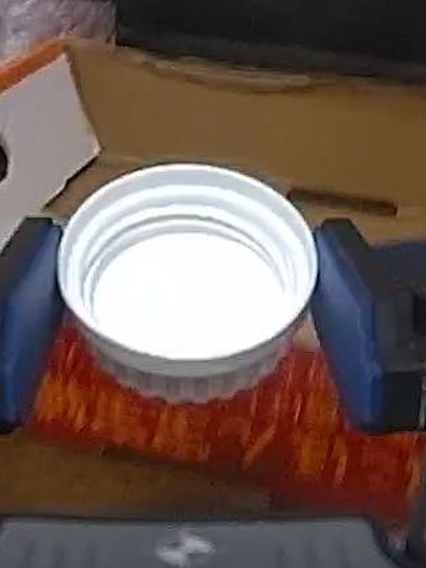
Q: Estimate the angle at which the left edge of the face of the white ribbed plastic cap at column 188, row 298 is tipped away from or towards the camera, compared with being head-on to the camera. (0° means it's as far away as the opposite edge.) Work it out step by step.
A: Normal (right, down, forward): (0.07, -0.71, -0.70)
Result: towards the camera by 4 degrees
